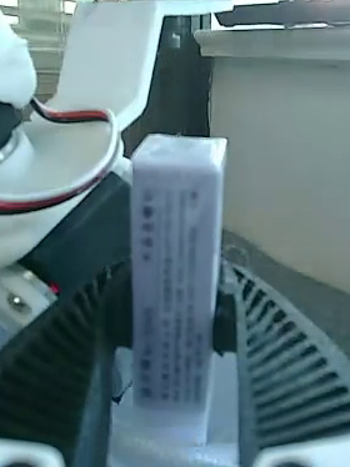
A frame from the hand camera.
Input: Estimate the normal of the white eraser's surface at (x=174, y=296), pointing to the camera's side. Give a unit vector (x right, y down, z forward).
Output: x=-0.10, y=0.51, z=-0.85
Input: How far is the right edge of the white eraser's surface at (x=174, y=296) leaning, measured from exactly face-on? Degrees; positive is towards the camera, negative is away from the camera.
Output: 7
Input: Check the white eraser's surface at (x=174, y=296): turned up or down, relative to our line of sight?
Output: Down
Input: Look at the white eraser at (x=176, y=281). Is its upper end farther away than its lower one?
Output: No
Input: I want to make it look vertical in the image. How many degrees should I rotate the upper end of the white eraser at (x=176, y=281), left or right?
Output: Turn it left by 1 degree
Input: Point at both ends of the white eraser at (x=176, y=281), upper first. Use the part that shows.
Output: (x=179, y=135) and (x=172, y=443)
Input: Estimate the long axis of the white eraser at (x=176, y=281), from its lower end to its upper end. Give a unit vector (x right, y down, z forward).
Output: x=0.01, y=-0.85, z=-0.52
